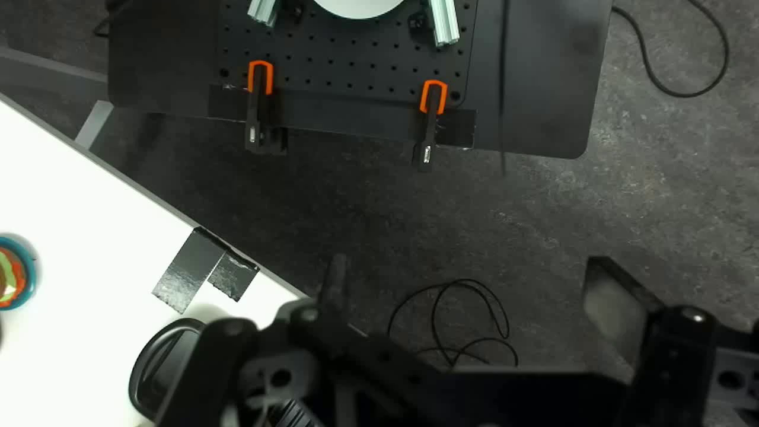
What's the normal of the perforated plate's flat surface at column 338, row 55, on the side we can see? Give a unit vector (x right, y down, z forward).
(-0.05, 0.17, -0.98)

